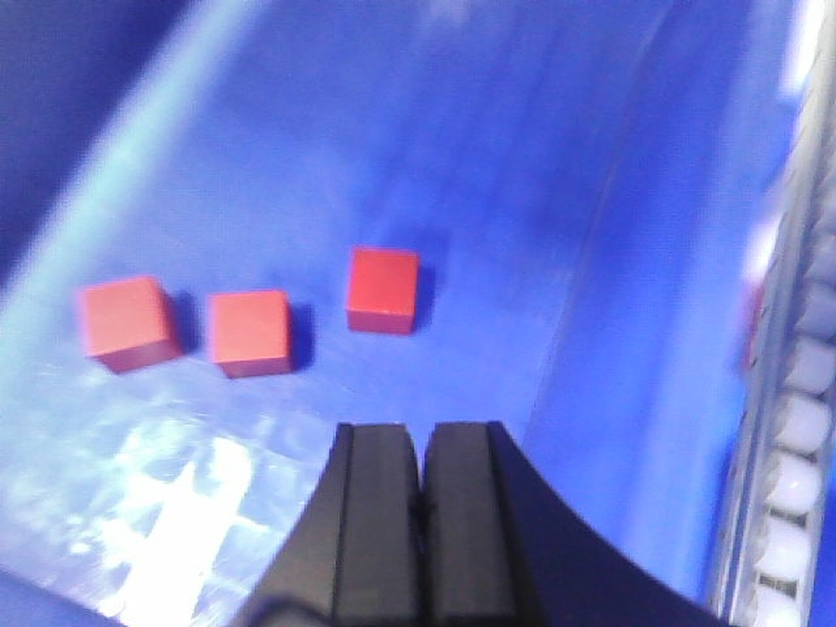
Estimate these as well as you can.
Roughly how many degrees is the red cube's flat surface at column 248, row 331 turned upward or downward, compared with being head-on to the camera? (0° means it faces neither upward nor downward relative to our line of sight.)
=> Upward by 17°.
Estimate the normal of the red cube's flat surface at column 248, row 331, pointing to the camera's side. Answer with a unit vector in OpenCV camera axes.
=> x=0.10, y=-0.31, z=-0.95
